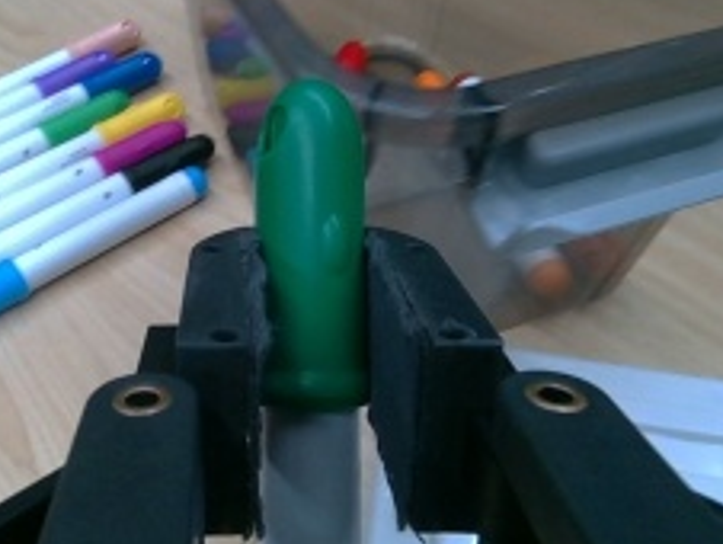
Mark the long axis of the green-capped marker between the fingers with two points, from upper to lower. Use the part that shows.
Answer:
(314, 81) and (312, 410)
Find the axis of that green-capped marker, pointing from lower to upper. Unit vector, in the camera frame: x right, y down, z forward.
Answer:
(-0.01, -0.98, 0.18)
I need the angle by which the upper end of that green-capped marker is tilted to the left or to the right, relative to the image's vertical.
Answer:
0 deg
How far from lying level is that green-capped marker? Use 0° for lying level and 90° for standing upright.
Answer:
30 deg
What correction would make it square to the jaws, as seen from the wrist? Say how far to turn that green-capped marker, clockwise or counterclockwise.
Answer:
turn it CCW by 1 deg
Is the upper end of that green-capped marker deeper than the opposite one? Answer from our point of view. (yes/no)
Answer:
yes
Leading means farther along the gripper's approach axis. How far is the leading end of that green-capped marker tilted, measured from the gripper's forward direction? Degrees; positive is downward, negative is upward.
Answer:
-59
